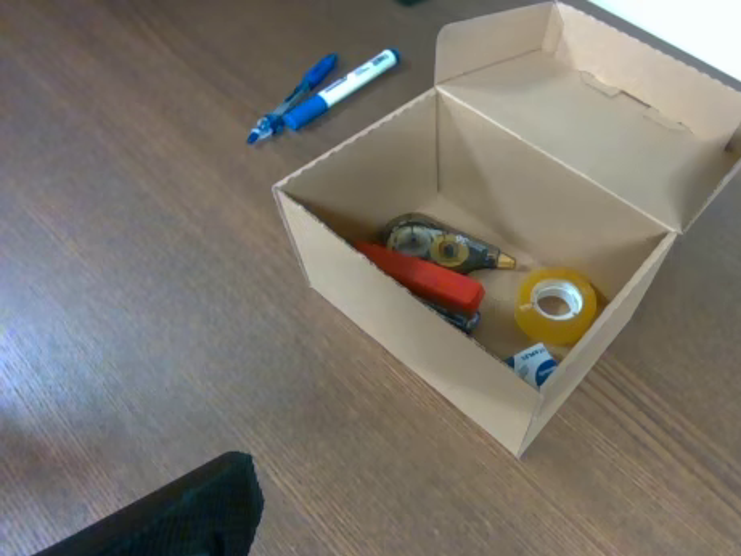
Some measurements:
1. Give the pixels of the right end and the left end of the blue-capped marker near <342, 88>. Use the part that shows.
<397, 53> and <286, 125>
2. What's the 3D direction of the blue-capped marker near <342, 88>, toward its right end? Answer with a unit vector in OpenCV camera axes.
(0.68, -0.65, 0.34)
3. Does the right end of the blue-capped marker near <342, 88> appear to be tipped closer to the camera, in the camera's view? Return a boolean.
false
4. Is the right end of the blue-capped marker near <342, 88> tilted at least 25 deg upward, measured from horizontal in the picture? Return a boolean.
true
